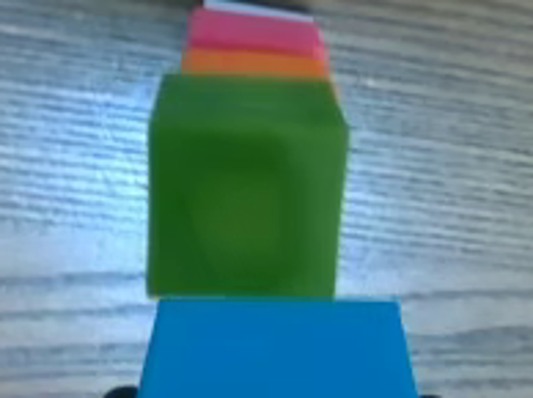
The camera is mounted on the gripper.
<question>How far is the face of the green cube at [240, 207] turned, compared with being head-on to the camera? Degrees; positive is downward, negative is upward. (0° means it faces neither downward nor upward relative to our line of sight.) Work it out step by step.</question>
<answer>Normal (right, down, forward): [0.01, 0.33, -0.94]
Result: 20</answer>
